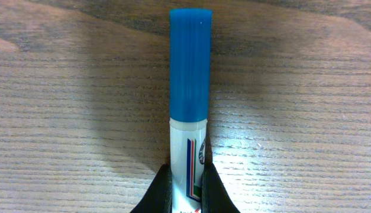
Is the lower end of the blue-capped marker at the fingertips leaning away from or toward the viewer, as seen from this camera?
Away
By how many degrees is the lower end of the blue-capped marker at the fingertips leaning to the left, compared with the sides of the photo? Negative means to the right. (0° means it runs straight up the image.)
0
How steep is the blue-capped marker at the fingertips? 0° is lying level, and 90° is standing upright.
6°
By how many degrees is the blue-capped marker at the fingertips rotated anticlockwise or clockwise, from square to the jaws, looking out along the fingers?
1° anticlockwise
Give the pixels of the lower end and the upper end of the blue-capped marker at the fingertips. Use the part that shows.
x=188, y=212 and x=189, y=9
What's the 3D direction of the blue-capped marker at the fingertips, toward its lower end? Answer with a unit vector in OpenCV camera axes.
x=0.00, y=0.97, z=0.24
